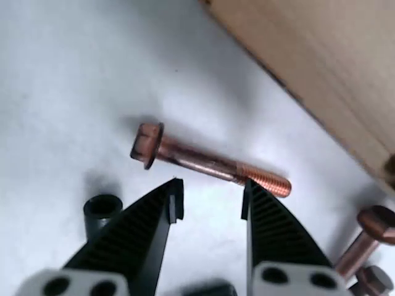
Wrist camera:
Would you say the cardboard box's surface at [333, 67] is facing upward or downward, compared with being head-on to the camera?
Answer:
down
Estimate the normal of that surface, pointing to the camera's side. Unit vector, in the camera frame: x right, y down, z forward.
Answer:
[0.02, 0.38, -0.93]
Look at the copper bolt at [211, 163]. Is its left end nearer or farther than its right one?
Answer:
nearer
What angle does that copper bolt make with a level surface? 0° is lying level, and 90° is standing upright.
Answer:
4 deg
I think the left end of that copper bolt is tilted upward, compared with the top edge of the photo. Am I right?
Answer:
yes
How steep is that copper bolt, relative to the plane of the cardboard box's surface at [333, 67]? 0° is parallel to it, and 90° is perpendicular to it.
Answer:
3 deg
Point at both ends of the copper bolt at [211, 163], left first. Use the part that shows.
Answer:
[134, 139] and [292, 188]
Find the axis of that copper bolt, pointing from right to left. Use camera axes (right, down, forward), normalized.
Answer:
[-0.93, -0.30, -0.20]
